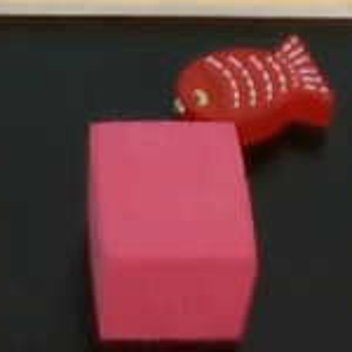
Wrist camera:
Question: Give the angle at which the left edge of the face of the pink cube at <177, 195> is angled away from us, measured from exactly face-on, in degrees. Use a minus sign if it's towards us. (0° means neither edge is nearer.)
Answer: -4

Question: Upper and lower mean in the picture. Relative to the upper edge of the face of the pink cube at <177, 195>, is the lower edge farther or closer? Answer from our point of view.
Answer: Closer.

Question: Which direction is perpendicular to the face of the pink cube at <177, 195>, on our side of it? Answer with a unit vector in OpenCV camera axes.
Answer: x=0.06, y=-0.55, z=-0.83

